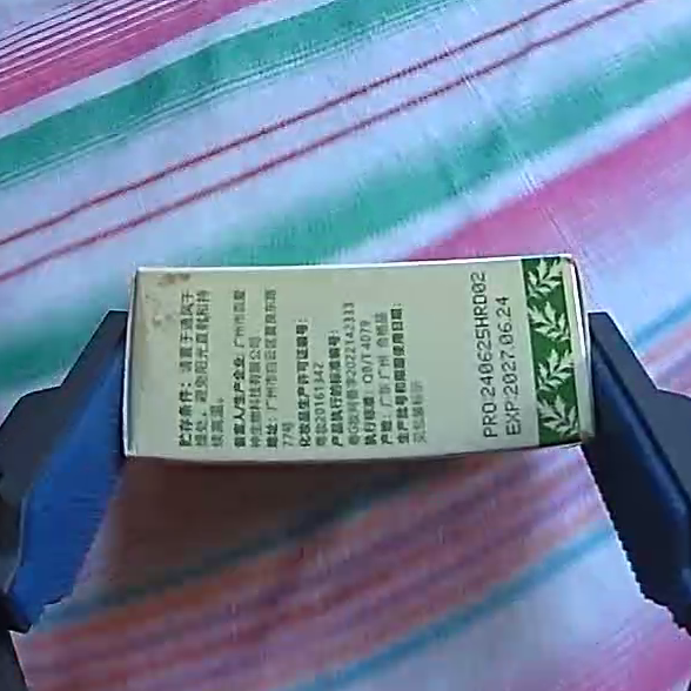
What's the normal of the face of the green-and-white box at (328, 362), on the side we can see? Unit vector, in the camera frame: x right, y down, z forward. x=0.01, y=-0.19, z=-0.98
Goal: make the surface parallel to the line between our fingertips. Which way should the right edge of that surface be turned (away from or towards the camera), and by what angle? 0 degrees
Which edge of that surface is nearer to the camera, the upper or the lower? Lower
